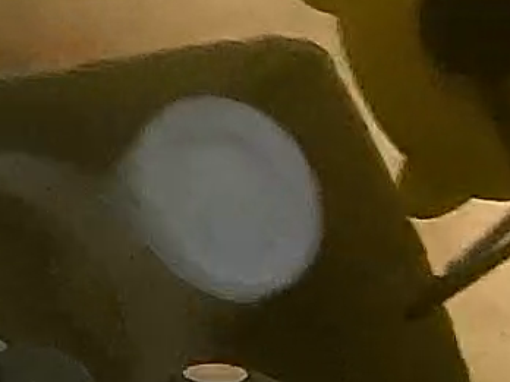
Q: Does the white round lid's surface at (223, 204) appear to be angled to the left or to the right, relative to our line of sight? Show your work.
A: Normal (right, down, forward): [0.52, -0.40, -0.75]
Result: right
